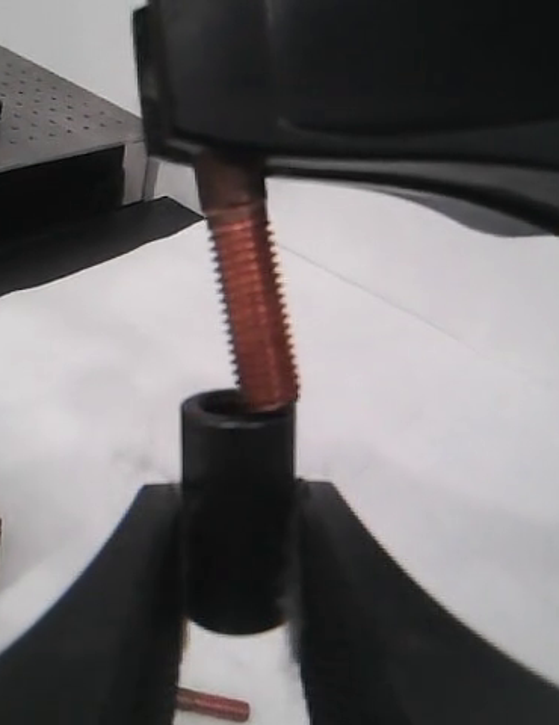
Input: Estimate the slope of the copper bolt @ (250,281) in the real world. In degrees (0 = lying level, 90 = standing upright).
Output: 57 degrees
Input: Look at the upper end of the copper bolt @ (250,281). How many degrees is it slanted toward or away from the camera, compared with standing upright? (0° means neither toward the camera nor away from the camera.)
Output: 19 degrees away from the camera
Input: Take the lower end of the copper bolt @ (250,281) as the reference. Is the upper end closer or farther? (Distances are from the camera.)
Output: Closer
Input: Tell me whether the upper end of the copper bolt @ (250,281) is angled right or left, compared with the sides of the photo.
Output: Left
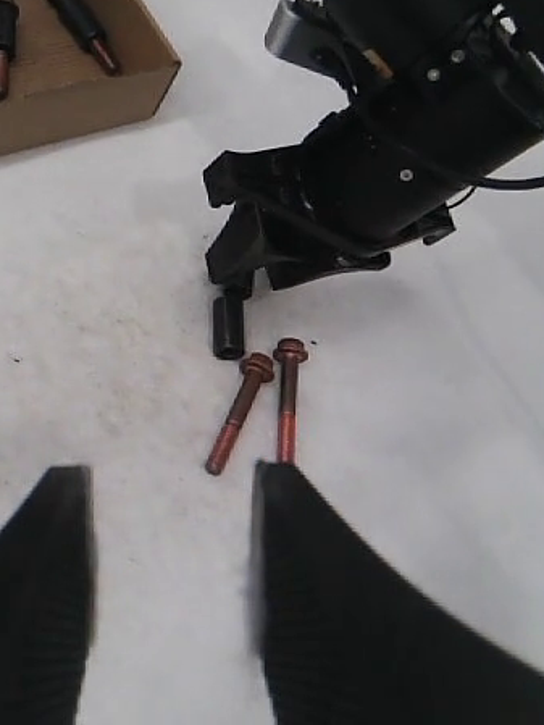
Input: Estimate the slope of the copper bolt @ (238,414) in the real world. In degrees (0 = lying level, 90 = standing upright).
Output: 1 degree
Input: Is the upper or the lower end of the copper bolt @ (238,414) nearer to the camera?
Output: The lower end
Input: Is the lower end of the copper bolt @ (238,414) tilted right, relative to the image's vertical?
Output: No
